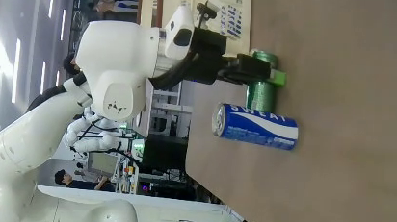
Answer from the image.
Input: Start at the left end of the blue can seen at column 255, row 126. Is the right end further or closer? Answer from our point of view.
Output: Further
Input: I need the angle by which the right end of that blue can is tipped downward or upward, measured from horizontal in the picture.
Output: Down by 13°
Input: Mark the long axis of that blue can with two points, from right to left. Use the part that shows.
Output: column 297, row 137 and column 212, row 117
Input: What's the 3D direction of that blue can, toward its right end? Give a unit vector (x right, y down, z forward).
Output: [0.96, 0.16, 0.24]
